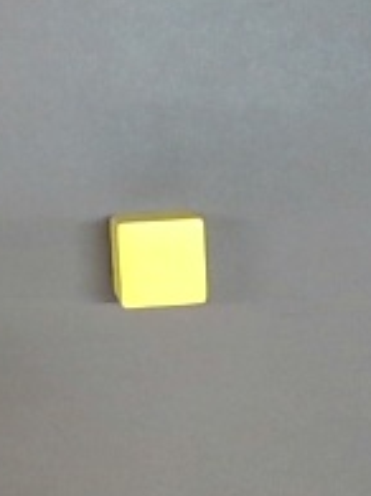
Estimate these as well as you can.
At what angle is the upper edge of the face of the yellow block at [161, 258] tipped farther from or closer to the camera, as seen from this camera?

Closer by 7 deg.

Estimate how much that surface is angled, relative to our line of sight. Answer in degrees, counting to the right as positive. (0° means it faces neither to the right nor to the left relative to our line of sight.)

7

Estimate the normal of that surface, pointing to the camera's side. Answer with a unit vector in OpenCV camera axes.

x=0.14, y=0.12, z=-0.98

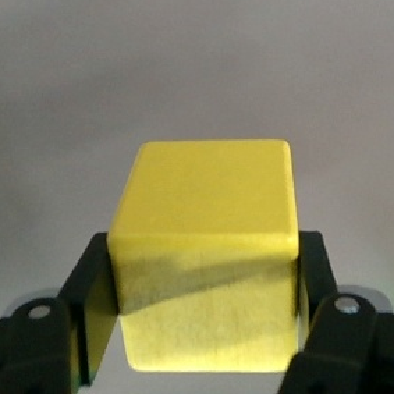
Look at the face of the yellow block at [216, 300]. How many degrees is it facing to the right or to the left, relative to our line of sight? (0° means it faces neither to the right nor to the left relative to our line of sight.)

Left by 9 deg.

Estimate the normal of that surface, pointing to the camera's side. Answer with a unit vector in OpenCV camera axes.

x=-0.15, y=0.54, z=-0.83

